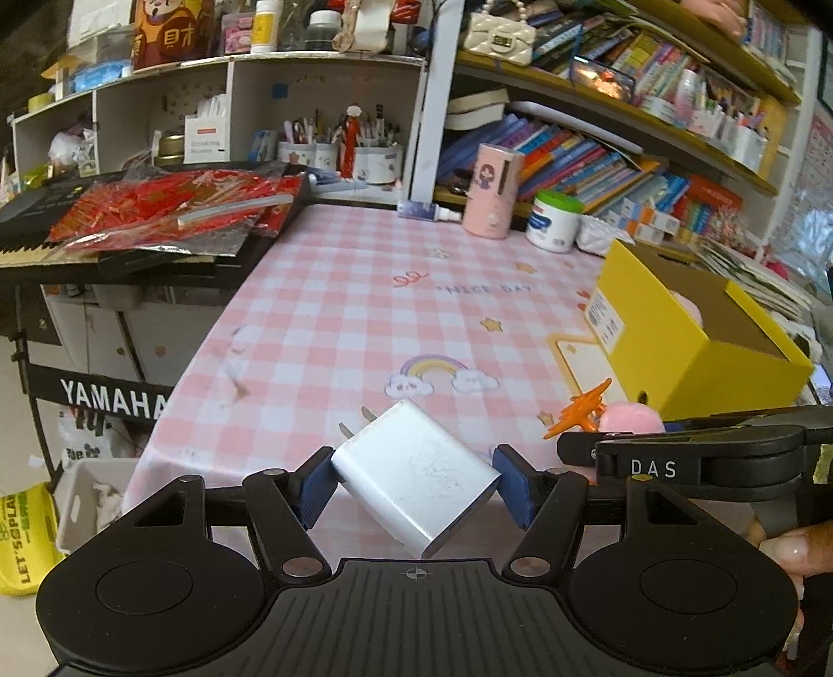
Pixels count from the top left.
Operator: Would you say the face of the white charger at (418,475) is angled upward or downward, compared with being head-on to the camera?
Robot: up
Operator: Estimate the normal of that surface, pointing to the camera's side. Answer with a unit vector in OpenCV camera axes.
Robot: (0.04, -0.72, -0.69)
